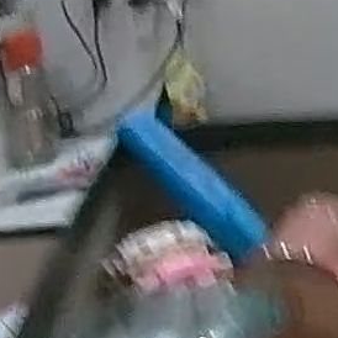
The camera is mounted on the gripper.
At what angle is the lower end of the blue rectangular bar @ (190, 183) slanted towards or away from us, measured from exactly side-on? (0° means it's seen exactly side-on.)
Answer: 28 degrees towards
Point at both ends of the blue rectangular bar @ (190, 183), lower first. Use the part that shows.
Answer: (257, 251) and (123, 115)
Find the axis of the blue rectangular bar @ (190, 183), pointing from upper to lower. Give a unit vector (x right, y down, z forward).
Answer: x=0.61, y=0.63, z=-0.48
